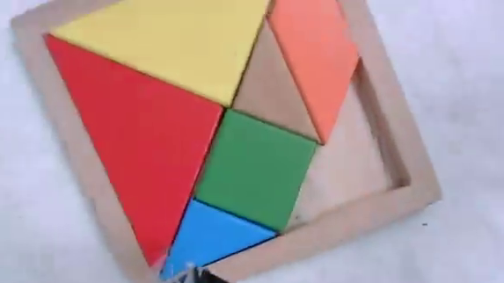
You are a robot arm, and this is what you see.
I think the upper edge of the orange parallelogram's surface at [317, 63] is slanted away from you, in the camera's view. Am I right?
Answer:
Yes.
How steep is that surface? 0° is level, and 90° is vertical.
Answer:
2°.
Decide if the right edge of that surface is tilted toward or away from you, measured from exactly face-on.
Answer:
Away.
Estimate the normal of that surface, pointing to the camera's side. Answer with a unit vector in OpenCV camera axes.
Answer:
[0.10, -0.11, -0.99]
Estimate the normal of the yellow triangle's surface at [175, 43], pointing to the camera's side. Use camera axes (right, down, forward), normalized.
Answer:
[0.04, -0.11, -0.99]
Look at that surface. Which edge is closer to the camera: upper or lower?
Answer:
Lower.
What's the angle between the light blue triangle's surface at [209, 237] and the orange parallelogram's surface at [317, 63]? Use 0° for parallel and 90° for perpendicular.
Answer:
3°.
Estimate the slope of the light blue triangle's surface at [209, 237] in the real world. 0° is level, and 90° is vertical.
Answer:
1°.
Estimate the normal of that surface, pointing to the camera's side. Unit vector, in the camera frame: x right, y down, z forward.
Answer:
[0.05, -0.09, -0.99]
